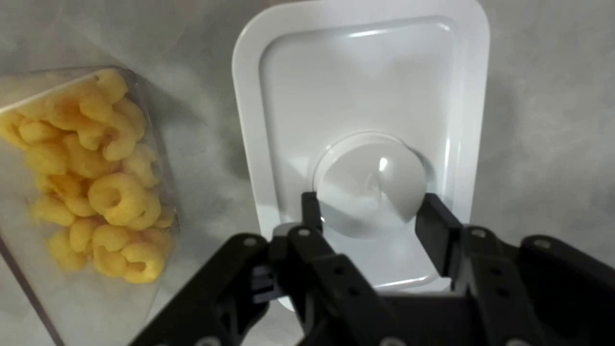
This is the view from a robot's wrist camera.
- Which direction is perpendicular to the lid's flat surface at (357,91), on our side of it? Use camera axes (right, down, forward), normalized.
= x=0.08, y=0.41, z=-0.91
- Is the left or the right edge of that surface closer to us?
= the left edge
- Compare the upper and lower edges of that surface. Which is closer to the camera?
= the upper edge
